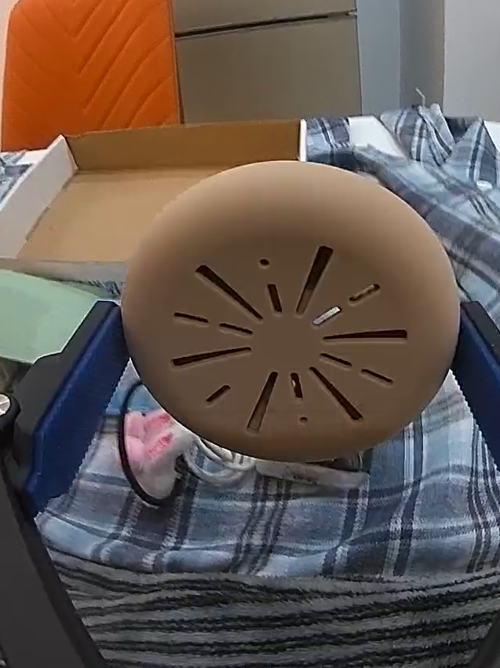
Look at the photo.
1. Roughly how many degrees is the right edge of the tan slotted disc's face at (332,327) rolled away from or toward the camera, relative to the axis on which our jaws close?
Toward by 5 degrees
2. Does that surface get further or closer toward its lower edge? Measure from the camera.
Further
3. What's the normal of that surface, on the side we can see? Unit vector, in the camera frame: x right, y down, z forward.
x=-0.15, y=0.49, z=-0.86
